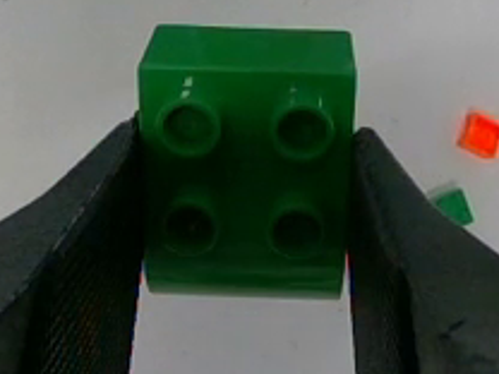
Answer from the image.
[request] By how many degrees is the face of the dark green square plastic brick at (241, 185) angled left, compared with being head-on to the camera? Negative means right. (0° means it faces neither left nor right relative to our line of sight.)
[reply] 2
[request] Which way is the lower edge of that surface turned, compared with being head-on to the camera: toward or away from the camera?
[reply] away
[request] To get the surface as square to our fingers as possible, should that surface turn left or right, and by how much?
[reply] turn it left by 1°
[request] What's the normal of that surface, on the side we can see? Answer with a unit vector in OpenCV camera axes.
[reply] x=-0.03, y=0.42, z=-0.91
